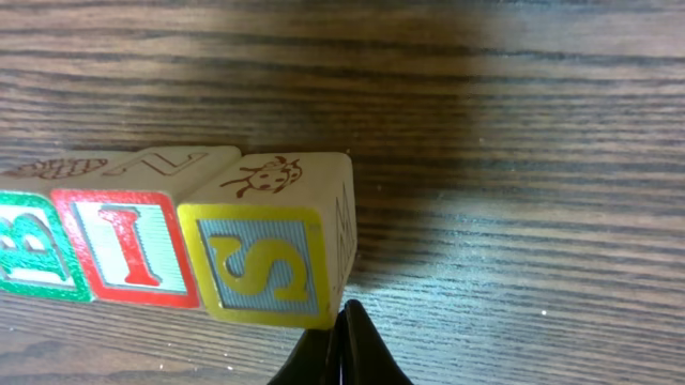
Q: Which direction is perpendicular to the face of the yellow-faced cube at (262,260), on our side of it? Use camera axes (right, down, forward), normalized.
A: (-0.13, 0.38, -0.92)
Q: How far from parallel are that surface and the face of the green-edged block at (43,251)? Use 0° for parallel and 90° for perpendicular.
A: 2 degrees.
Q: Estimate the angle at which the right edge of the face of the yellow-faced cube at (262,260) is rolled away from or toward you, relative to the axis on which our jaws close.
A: 8 degrees toward me.
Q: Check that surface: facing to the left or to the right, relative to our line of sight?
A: To the left.
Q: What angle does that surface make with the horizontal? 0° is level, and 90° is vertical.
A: 4 degrees.
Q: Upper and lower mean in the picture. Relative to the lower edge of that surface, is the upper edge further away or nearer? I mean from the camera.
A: Nearer.
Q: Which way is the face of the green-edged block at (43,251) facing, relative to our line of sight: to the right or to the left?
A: To the left.
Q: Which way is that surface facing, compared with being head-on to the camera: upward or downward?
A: Downward.
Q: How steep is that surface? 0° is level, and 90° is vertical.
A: 2 degrees.
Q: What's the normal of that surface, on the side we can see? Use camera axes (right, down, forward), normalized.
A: (-0.17, 0.38, -0.91)
